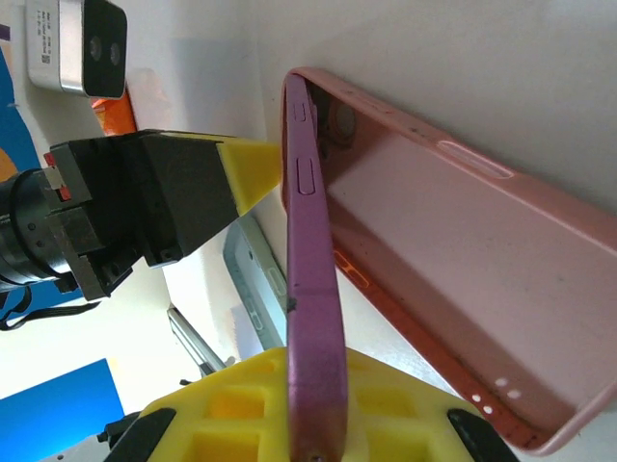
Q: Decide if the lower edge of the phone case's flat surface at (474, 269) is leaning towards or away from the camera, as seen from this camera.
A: Away.
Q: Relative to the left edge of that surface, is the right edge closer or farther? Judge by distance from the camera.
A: Closer.
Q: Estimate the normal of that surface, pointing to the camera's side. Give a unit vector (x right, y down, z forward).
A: (-0.83, 0.19, -0.52)
